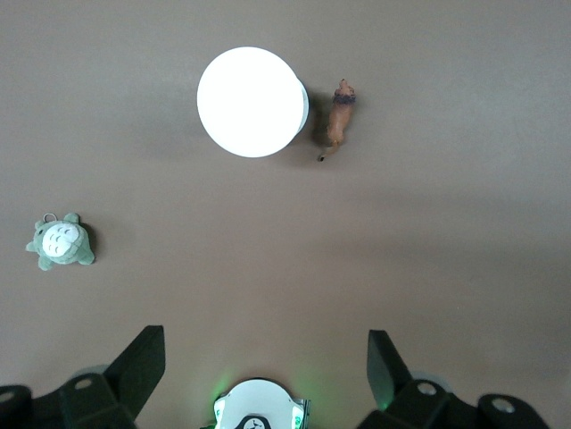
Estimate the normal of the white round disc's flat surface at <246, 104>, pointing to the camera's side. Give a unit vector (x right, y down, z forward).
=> (0.12, 0.17, -0.98)
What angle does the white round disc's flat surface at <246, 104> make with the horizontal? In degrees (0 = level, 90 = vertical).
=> 10 deg
